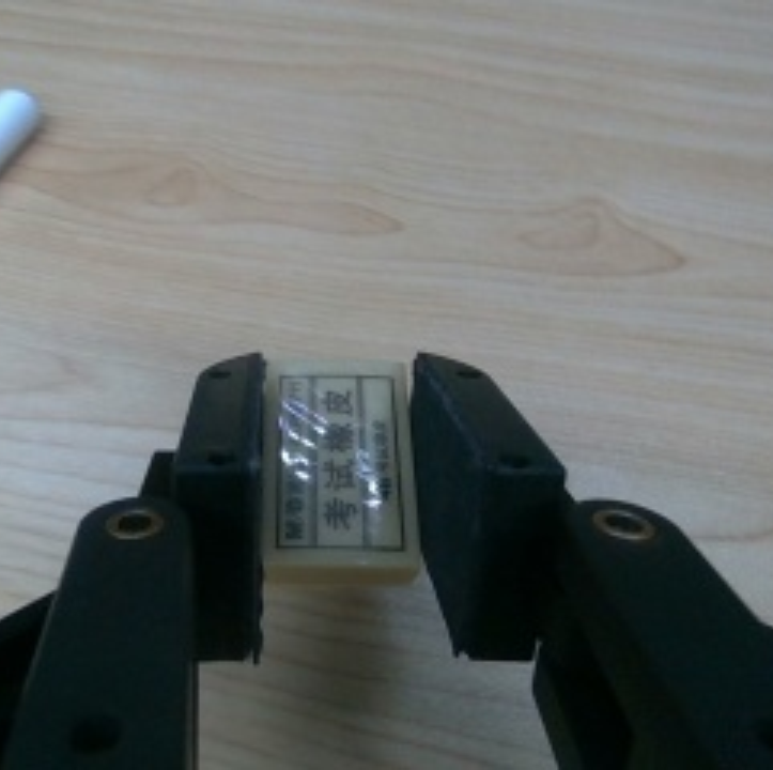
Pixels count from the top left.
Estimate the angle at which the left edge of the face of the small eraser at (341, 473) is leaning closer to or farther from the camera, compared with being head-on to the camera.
7 degrees closer.
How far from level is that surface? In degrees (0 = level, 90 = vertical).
2 degrees.
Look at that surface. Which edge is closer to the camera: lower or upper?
Lower.
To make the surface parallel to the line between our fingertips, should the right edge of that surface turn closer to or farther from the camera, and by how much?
Turn it 1 degree closer to the camera.
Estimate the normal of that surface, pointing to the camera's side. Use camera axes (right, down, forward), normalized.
[0.17, -0.53, -0.83]
